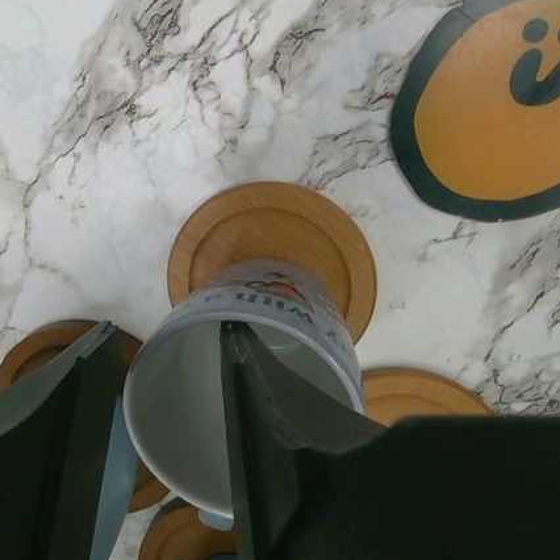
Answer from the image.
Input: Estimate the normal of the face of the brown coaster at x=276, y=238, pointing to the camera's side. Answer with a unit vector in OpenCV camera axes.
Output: x=-0.08, y=0.27, z=-0.96
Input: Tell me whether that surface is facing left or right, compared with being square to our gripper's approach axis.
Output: left
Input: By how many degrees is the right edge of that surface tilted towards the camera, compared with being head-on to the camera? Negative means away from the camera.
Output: 5
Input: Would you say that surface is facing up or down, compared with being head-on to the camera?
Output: down
